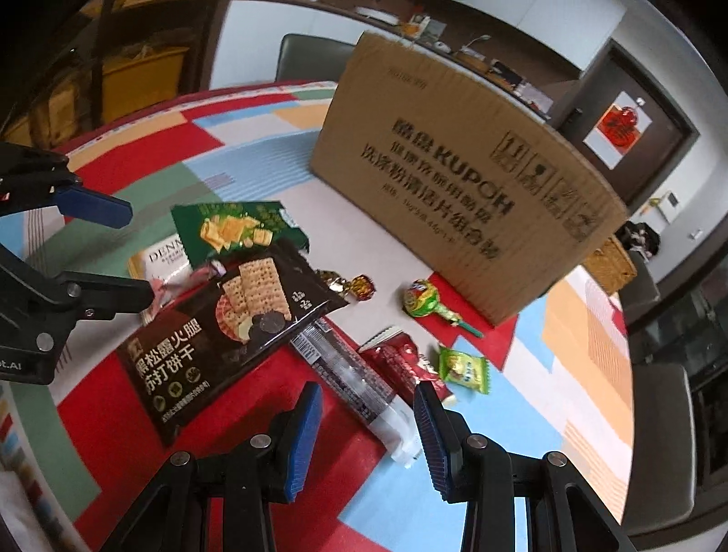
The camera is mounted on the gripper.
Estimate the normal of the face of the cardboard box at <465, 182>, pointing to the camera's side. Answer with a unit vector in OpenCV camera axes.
[-0.60, 0.47, -0.64]
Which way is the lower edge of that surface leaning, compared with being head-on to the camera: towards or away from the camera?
away
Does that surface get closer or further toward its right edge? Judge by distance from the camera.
closer
